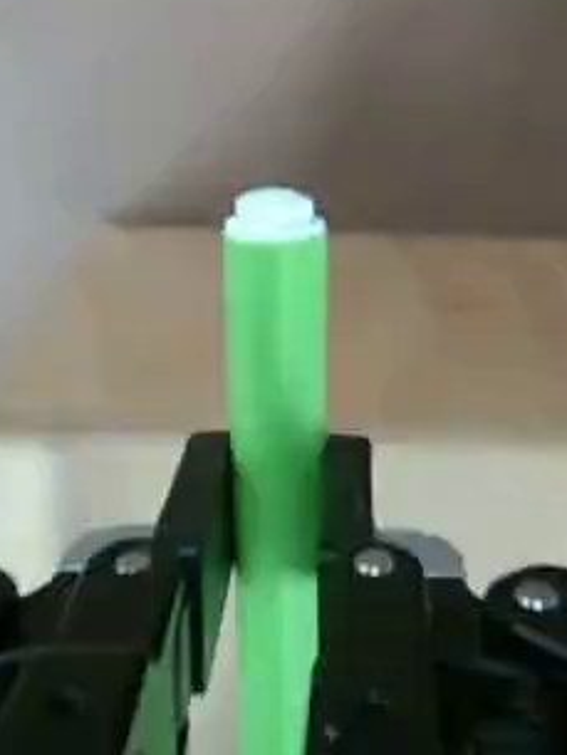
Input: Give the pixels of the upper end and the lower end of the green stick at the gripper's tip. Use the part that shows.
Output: 271,189 and 281,754
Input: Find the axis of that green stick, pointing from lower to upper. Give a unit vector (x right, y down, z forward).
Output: x=-0.02, y=-0.94, z=-0.33
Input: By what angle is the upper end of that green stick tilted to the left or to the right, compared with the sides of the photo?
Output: 1 degree left
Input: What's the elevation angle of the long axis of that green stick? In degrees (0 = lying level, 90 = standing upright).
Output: 3 degrees
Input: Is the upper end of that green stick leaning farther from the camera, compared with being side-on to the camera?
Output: No
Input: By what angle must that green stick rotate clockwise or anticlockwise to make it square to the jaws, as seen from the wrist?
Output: 0 degrees
